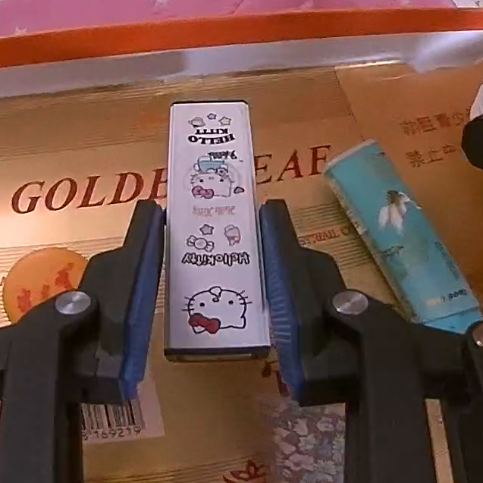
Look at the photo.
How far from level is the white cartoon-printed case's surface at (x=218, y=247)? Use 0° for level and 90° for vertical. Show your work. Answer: Normal (right, down, forward): x=0.08, y=-0.39, z=-0.92
Up: x=0.15, y=-0.34, z=-0.93
Result: 5°
